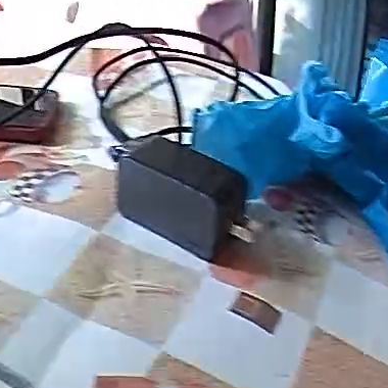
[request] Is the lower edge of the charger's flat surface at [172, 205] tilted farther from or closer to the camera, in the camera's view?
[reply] farther from the camera
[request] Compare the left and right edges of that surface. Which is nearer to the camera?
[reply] the right edge
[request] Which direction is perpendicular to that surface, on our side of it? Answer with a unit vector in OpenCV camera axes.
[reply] x=-0.49, y=0.37, z=-0.79
